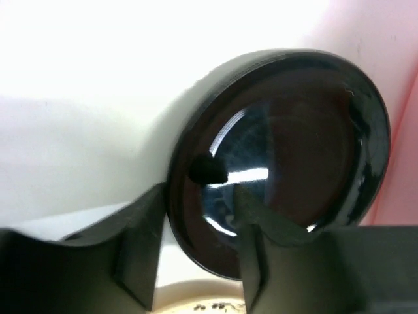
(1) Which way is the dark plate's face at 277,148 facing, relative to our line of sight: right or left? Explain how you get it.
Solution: Normal (right, down, forward): (0.24, 0.37, -0.90)
Result: right
